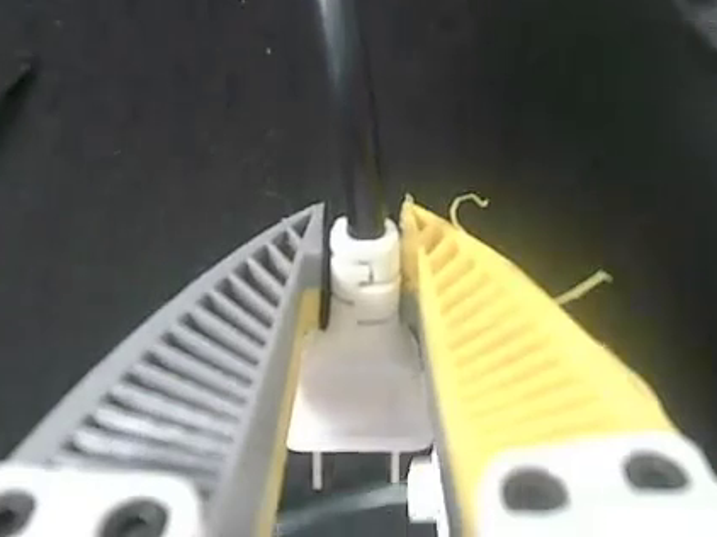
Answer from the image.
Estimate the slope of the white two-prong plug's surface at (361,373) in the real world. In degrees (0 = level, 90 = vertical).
29°

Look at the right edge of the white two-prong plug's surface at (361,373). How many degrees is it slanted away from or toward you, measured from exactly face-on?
2° toward

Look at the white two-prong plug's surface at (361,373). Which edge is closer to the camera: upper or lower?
upper

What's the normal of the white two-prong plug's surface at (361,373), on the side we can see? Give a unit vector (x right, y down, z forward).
[-0.03, 0.40, -0.92]

